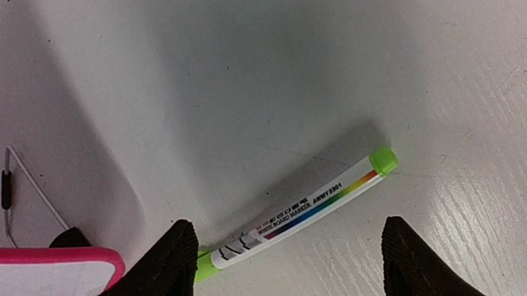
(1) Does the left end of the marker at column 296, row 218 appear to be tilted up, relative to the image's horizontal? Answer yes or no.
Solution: no
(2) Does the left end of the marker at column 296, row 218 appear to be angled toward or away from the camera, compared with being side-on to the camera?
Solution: away
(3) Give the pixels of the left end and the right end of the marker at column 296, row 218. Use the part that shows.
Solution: column 191, row 271 and column 395, row 155
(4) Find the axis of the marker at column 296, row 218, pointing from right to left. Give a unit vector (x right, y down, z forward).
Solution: (-0.71, 0.53, 0.47)
